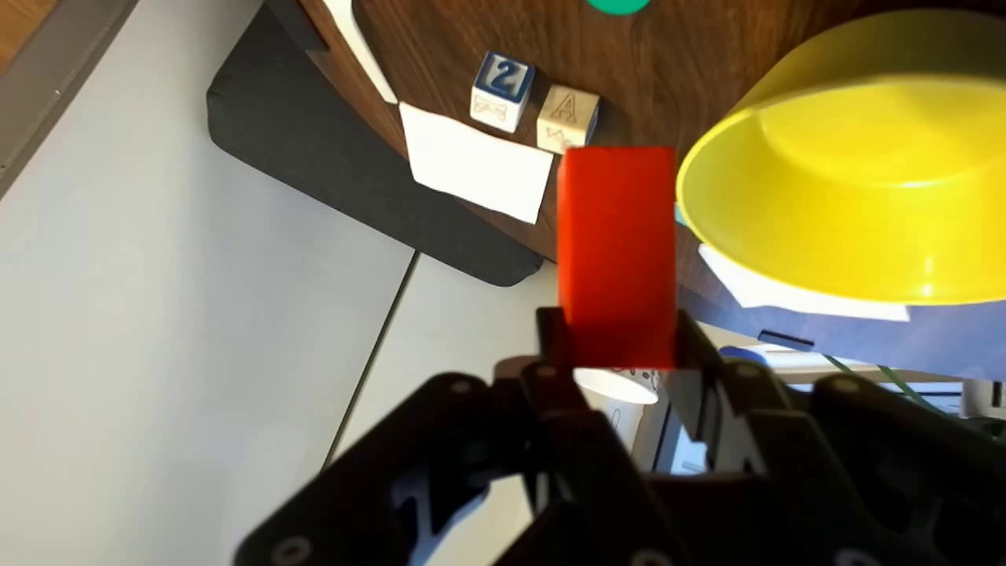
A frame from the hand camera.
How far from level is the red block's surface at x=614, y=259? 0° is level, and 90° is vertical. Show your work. Normal (right, down, forward): (-0.11, -0.15, -0.98)
Up: (-0.35, 0.89, -0.30)
Result: 79 deg
